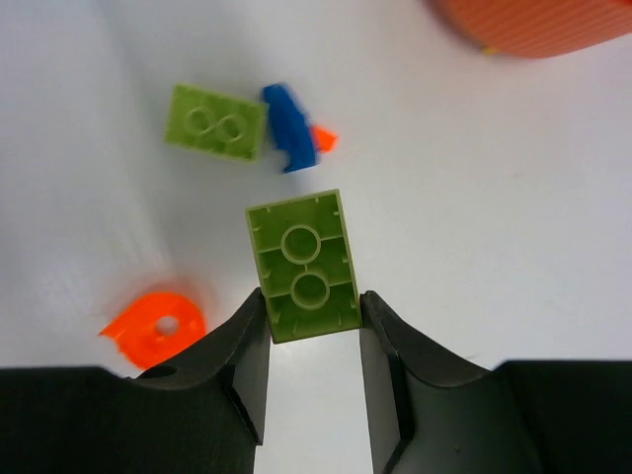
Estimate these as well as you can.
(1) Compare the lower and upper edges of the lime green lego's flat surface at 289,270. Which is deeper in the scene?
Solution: lower
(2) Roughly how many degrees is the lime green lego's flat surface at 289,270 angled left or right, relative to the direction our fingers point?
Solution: left by 1°
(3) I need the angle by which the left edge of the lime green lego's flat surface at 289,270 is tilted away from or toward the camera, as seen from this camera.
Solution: away by 5°
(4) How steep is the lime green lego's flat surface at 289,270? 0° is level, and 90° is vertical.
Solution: 13°
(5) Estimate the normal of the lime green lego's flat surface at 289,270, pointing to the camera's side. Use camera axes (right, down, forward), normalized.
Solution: (-0.02, 0.11, -0.99)
